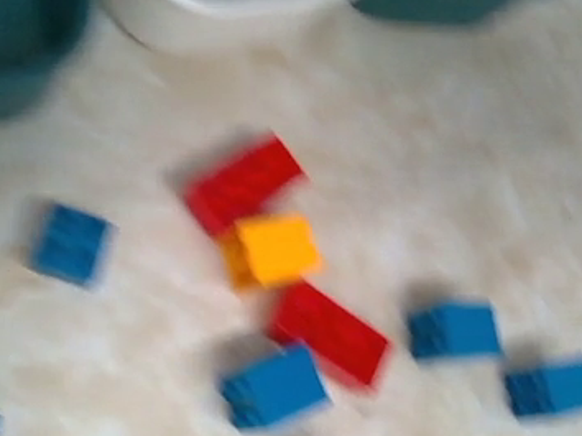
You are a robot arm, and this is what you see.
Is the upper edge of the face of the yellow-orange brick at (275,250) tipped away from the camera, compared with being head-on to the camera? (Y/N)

Y

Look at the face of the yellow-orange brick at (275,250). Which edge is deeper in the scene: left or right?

The right edge

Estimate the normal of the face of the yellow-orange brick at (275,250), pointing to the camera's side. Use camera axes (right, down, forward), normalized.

[0.43, -0.34, -0.83]

